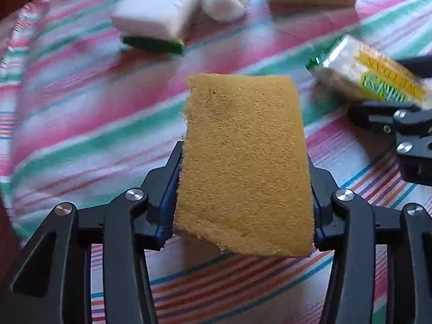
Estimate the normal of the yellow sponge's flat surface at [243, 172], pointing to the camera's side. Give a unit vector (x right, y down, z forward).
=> x=-0.10, y=-0.39, z=-0.91
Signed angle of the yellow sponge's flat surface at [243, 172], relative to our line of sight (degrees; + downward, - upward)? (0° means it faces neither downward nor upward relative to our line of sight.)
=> -20
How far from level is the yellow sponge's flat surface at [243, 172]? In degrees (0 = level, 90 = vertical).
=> 3°
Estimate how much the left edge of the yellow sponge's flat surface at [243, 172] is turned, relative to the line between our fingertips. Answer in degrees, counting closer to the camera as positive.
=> -2
